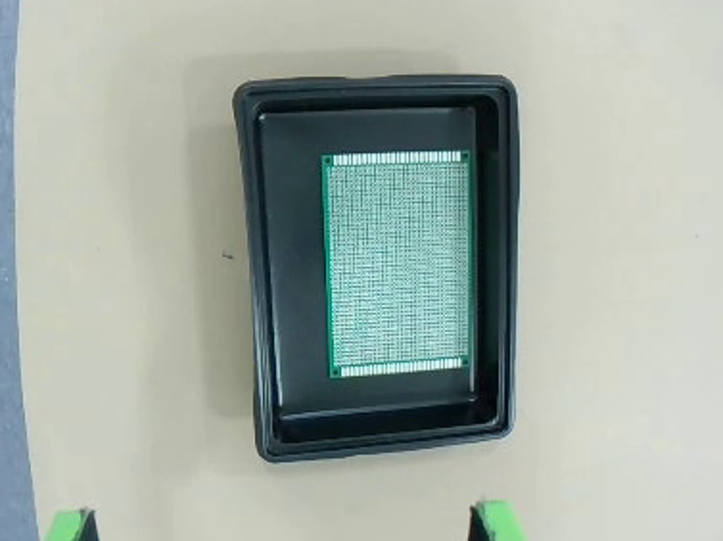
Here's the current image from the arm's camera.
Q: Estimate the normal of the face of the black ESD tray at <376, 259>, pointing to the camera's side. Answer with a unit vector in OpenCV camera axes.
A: [0.18, 0.19, -0.97]
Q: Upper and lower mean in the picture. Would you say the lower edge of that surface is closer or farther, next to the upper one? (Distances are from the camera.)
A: Farther.
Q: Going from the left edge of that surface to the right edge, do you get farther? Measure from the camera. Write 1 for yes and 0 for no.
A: 1
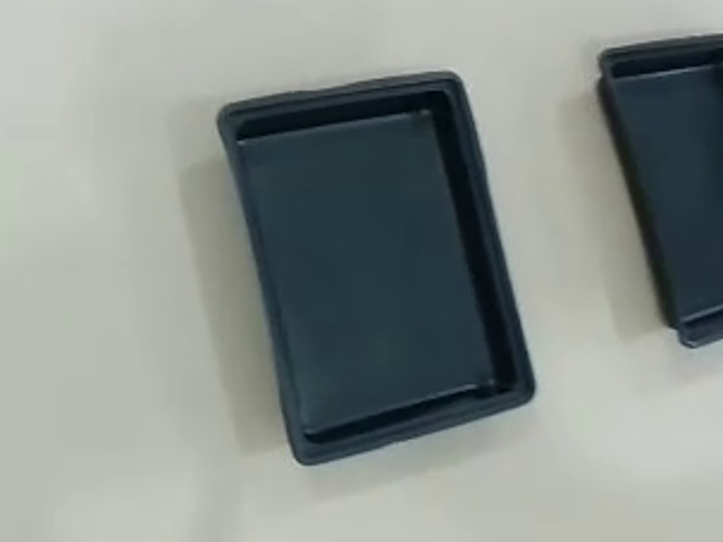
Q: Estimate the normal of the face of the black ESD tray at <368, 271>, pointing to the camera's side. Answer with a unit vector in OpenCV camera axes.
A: [0.25, -0.12, -0.96]
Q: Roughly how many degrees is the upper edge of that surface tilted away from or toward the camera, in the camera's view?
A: Away by 7 degrees.
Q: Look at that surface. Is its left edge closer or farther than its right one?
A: Closer.
